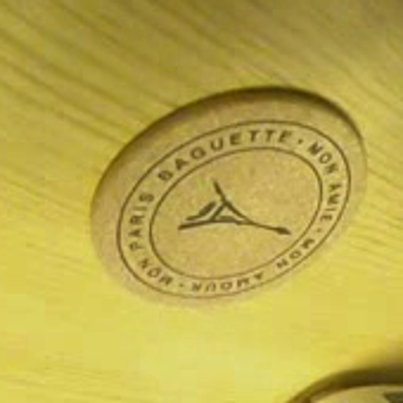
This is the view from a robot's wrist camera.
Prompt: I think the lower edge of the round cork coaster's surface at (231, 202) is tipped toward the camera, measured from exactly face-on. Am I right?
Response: No

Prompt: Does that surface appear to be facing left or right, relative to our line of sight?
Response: Right

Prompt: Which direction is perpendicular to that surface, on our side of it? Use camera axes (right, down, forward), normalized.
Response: x=0.37, y=0.66, z=-0.66

